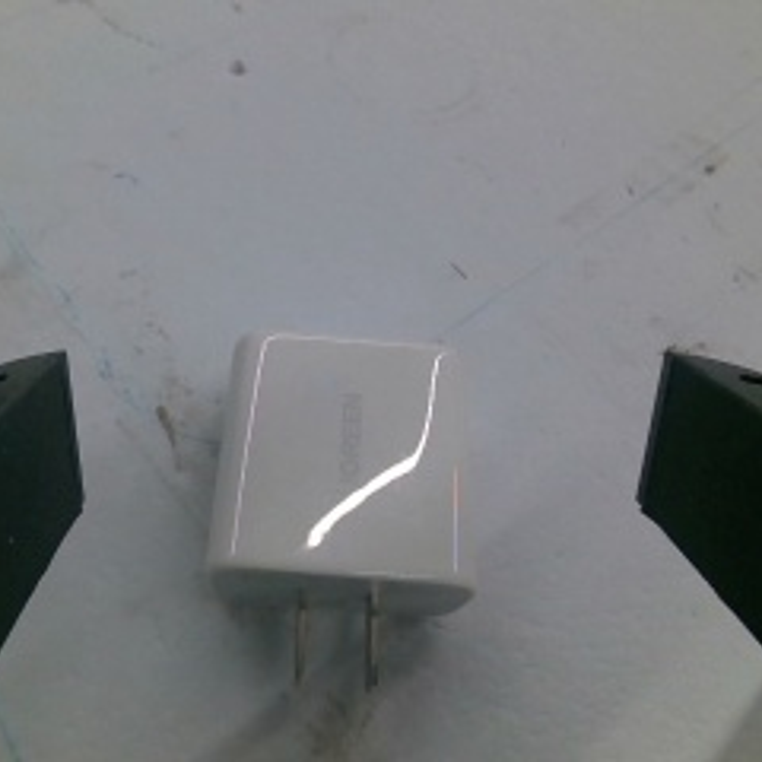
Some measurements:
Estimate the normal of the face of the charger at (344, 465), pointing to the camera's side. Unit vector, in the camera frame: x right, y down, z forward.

(0.13, -0.53, -0.84)

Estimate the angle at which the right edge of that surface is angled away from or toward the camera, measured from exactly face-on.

away by 6°

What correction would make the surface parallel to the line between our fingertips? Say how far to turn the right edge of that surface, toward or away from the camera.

turn it toward the camera by 2°

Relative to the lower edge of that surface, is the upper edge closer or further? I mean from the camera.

further

